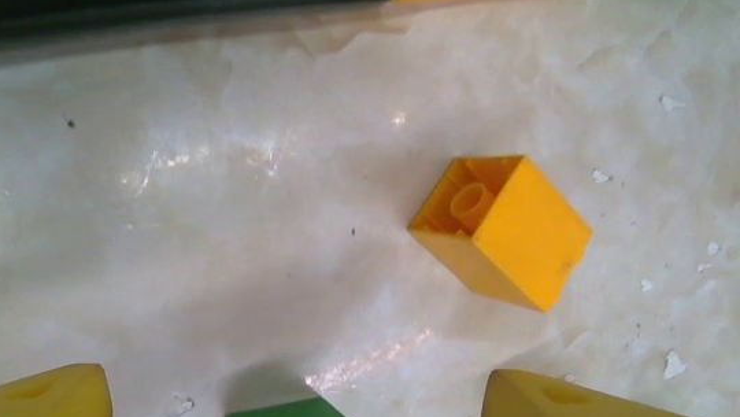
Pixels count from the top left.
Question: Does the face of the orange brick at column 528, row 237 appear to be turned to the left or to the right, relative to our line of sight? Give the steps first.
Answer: Normal (right, down, forward): [0.50, 0.05, -0.86]
Result: to the right

